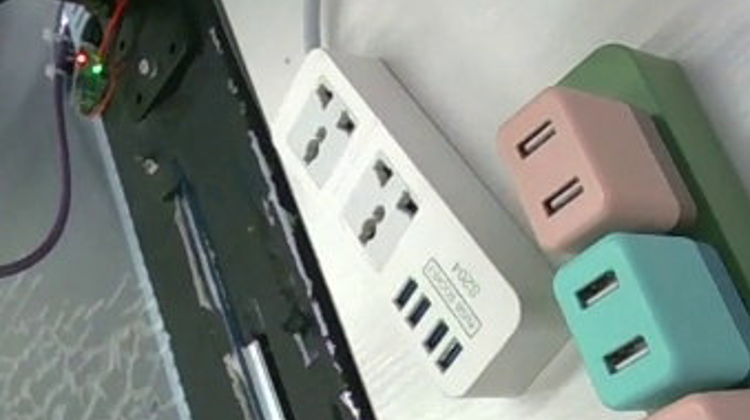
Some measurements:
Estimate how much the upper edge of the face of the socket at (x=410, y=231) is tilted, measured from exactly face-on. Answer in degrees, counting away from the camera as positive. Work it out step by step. Normal (right, down, forward): [-0.73, -0.09, -0.68]
Result: 6
